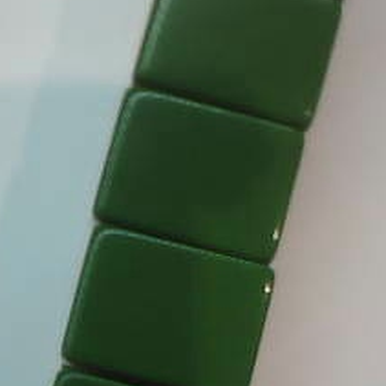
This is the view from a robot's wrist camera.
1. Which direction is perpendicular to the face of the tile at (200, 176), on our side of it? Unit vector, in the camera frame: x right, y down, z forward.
(0.14, -0.29, -0.95)
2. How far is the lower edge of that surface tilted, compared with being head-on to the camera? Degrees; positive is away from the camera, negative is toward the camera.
-18
